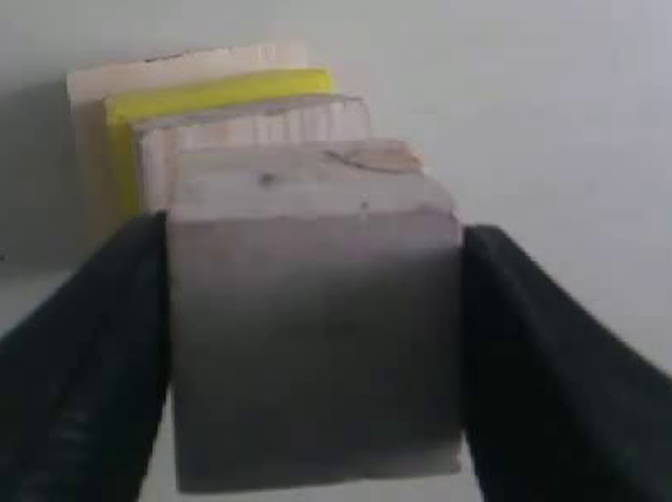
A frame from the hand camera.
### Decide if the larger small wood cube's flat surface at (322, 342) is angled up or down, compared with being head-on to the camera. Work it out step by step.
Normal (right, down, forward): (0.10, 0.31, -0.95)
Result: Down

